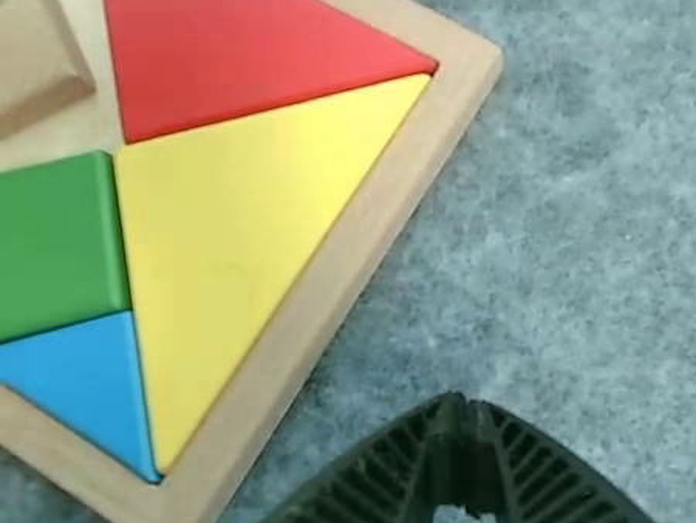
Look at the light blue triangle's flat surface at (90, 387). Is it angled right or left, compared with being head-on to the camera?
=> Left.
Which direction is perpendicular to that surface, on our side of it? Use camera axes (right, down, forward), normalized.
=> x=-0.26, y=-0.23, z=-0.94
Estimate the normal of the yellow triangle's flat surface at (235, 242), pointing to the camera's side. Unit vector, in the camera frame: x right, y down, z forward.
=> x=-0.24, y=-0.25, z=-0.94
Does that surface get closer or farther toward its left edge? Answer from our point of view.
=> Farther.
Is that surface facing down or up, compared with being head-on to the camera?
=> Up.
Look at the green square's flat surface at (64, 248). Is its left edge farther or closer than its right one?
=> Farther.
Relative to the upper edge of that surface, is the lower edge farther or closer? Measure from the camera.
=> Closer.
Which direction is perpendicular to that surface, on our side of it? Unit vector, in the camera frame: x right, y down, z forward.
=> x=-0.25, y=-0.26, z=-0.93
